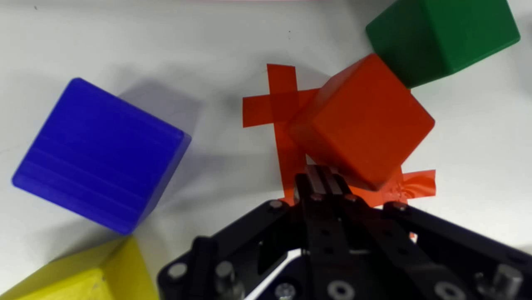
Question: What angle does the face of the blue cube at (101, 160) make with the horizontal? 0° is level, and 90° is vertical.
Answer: 1 degree

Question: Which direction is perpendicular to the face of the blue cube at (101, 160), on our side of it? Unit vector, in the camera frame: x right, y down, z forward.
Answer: [0.17, 0.00, -0.98]

